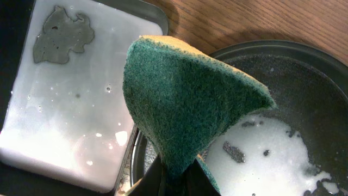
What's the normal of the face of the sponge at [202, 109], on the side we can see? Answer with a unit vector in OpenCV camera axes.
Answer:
[-0.03, 0.16, -0.99]
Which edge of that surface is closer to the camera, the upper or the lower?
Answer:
the upper edge
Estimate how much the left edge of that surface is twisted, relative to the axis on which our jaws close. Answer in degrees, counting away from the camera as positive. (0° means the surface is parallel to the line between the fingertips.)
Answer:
2
